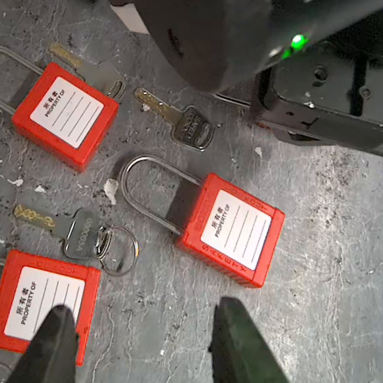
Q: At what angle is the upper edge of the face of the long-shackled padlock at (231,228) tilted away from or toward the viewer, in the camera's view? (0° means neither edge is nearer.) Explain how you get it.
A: Normal (right, down, forward): x=0.22, y=-0.20, z=-0.96
Result: 8 degrees away from the viewer.
